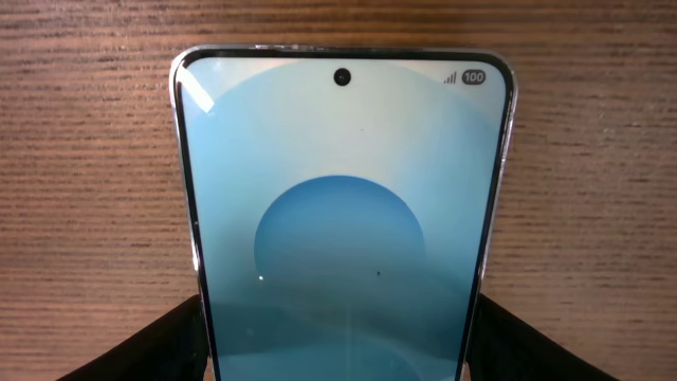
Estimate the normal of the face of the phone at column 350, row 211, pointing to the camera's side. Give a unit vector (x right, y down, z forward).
(0.00, 0.32, -0.95)
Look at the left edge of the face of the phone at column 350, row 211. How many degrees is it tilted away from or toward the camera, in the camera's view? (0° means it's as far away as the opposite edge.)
Toward by 2°.
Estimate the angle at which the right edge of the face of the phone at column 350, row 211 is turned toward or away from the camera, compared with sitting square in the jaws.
0°.
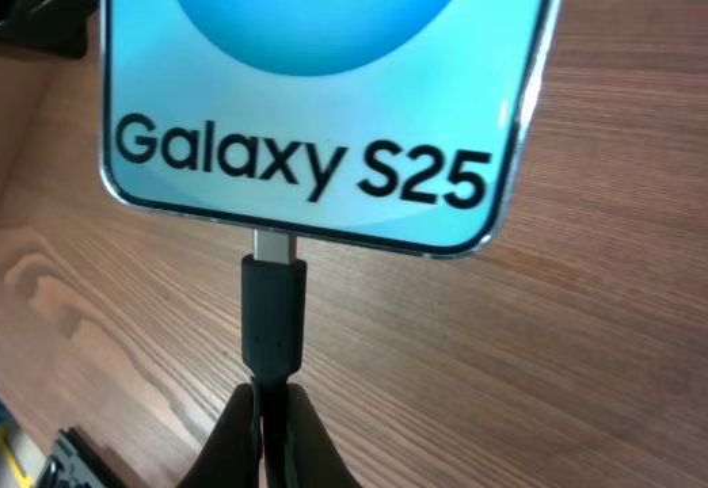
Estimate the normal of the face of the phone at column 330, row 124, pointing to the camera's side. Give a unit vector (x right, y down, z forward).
(-0.08, 0.20, -0.98)
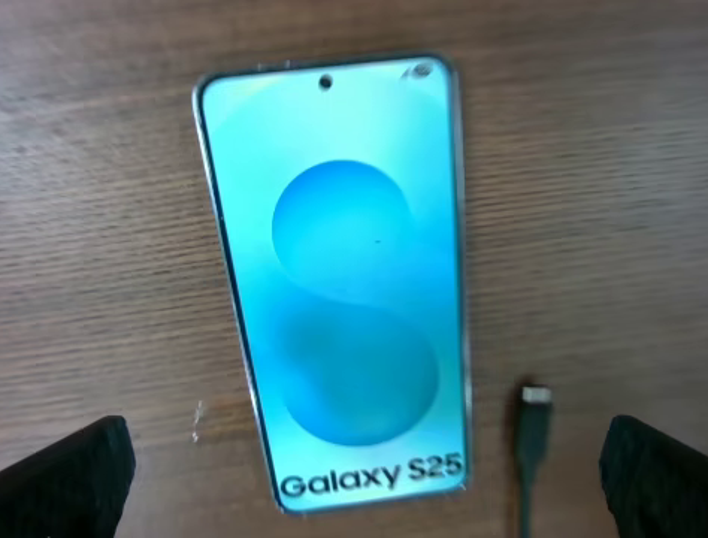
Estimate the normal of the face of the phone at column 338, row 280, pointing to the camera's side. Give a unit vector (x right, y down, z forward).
(0.09, 0.29, -0.95)
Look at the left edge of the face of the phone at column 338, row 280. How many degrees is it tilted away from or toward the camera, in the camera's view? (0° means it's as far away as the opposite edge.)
Toward by 4°.
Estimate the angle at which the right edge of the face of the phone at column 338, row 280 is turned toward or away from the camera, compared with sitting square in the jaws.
Away by 7°.
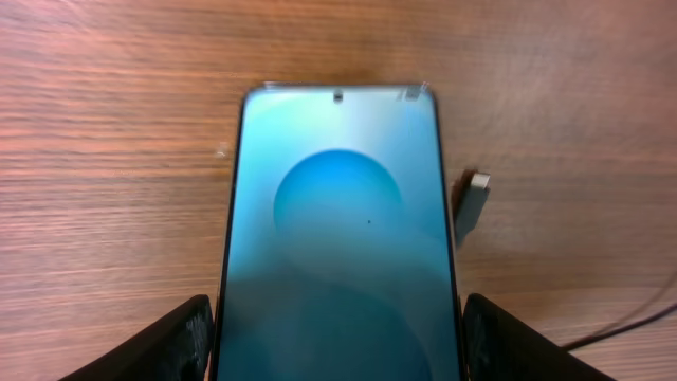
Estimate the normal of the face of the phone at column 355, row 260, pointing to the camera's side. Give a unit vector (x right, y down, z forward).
(0.01, -0.18, -0.98)
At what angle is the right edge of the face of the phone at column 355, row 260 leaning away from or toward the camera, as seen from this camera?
Away by 4°.
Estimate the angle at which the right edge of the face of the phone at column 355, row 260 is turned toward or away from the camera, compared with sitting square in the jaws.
Away by 1°.
